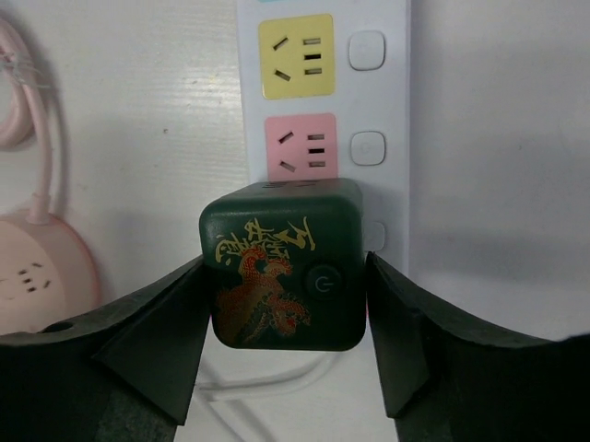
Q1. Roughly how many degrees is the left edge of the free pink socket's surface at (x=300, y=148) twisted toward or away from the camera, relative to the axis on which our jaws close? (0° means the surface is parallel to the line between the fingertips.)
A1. away from the camera by 12 degrees

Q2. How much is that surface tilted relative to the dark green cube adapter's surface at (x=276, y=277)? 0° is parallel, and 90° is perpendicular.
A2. 5 degrees

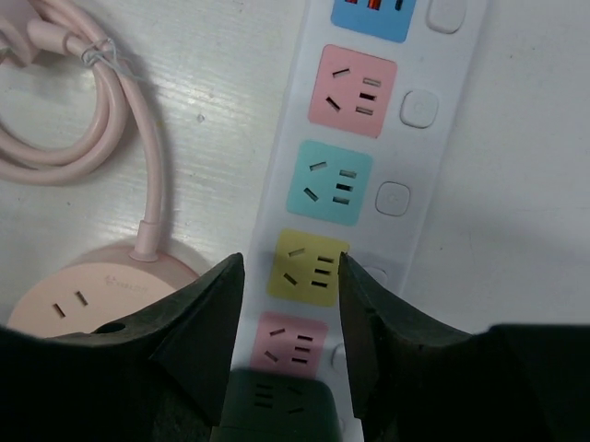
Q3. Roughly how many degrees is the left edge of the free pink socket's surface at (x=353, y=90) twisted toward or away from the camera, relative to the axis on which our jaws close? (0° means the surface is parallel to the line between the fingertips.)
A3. toward the camera by 3 degrees

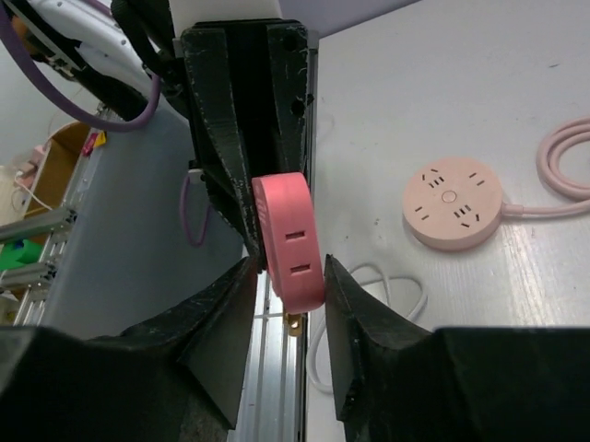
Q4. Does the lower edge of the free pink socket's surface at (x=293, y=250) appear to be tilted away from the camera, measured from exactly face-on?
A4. yes

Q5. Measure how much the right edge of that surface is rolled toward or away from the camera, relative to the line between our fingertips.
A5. away from the camera by 11 degrees

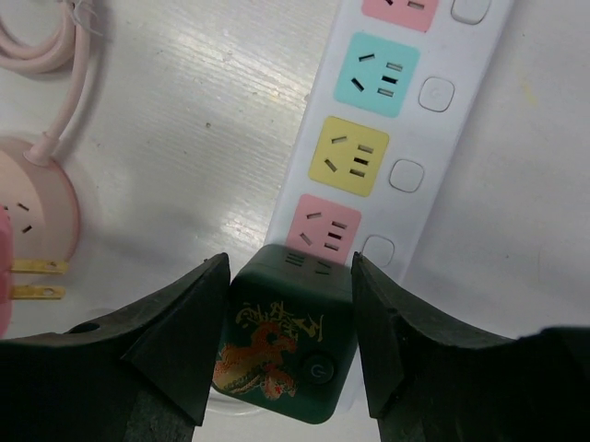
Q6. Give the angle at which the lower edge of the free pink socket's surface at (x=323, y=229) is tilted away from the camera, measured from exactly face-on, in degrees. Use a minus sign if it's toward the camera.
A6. 11

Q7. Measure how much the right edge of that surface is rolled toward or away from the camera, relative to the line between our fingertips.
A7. toward the camera by 6 degrees

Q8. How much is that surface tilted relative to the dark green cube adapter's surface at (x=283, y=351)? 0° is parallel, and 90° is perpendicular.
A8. 2 degrees

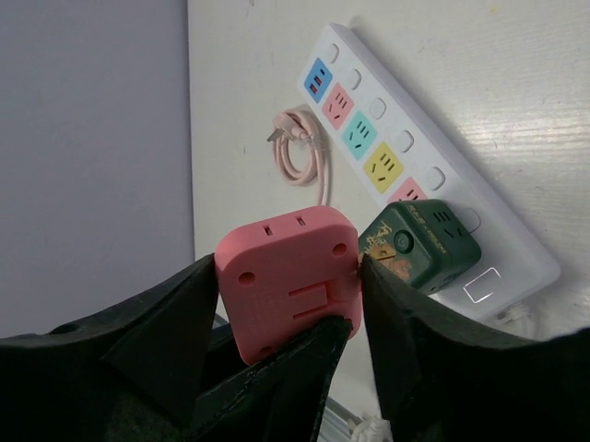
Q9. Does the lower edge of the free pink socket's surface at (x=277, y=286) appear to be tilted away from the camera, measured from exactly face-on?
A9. yes

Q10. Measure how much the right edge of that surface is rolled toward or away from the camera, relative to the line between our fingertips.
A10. away from the camera by 18 degrees

